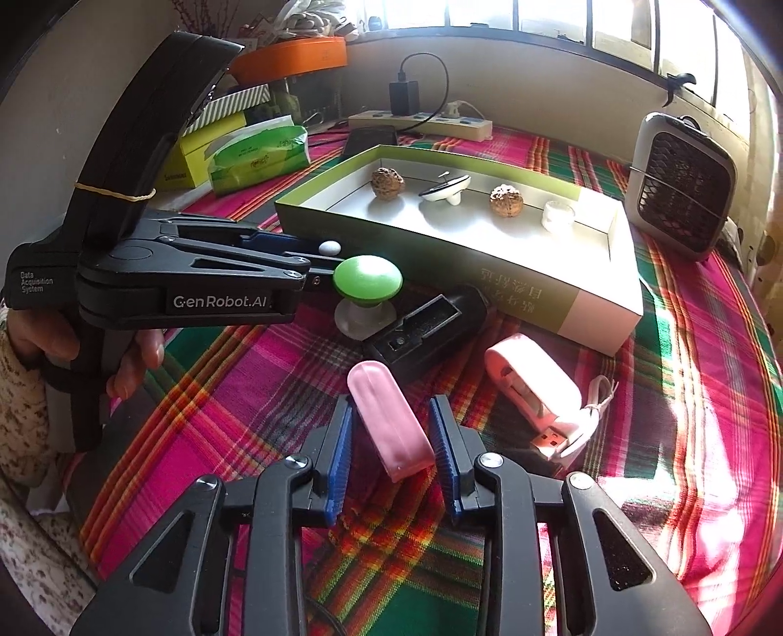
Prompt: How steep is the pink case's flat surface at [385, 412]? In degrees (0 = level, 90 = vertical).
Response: 3°

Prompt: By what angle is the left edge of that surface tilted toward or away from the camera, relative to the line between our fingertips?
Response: away by 3°

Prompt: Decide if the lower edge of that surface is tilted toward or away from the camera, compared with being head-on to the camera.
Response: toward

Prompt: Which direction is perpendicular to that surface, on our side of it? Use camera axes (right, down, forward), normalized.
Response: x=-0.04, y=-0.62, z=-0.78

